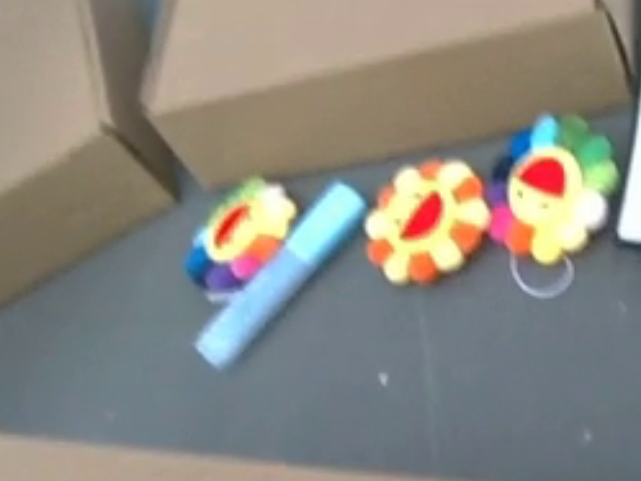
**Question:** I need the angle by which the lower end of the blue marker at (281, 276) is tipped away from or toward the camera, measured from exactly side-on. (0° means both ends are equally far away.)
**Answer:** 0°

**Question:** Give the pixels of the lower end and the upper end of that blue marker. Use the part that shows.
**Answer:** (206, 360) and (355, 192)

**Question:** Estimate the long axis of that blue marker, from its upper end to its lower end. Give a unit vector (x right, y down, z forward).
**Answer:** (-0.67, 0.74, -0.05)

